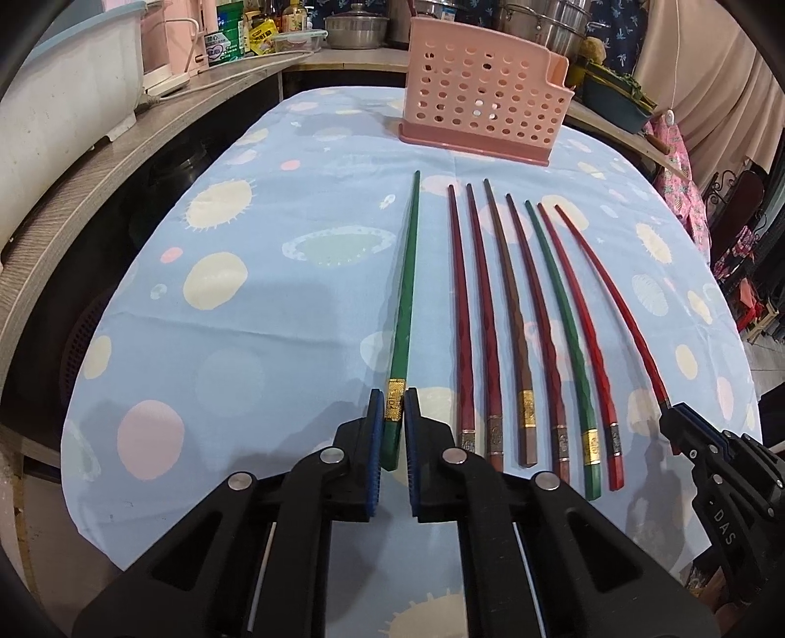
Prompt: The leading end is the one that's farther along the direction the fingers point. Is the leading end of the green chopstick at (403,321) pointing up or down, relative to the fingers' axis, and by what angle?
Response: up by 39°

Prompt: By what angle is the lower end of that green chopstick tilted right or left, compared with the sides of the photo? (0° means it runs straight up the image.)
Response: left by 6°

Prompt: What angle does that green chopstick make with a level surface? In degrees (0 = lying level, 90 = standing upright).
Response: 2°

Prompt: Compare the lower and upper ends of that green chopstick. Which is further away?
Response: the upper end

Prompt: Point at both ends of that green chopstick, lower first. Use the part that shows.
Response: (387,470) and (418,171)

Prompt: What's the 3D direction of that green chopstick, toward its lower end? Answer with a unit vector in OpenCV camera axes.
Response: x=-0.10, y=0.81, z=-0.57

